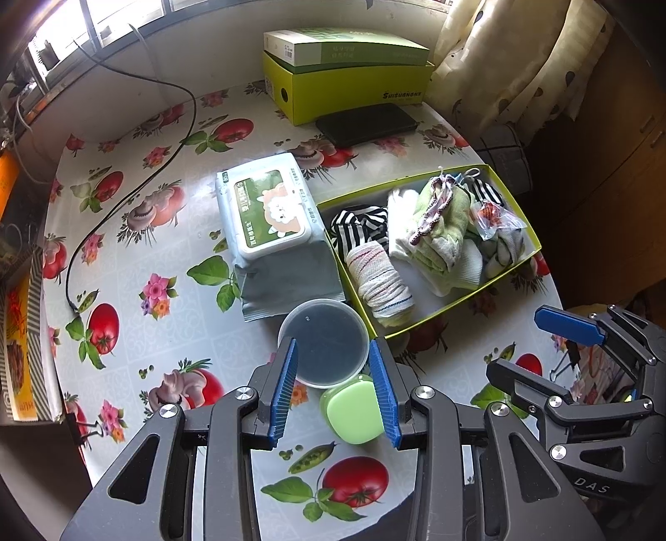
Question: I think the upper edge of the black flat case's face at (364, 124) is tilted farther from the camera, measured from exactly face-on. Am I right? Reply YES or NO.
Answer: YES

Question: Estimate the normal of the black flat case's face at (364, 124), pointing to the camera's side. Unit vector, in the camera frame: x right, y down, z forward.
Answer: [0.06, -0.34, -0.94]

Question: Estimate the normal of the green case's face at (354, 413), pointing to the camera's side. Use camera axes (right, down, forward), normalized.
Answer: [0.05, -0.38, -0.92]

